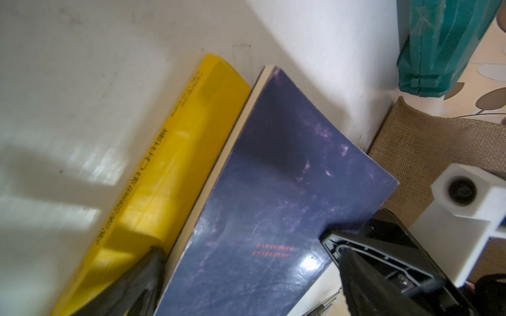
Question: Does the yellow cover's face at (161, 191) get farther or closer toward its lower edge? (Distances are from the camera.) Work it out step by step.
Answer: Normal (right, down, forward): x=0.52, y=0.38, z=-0.77
Result: farther

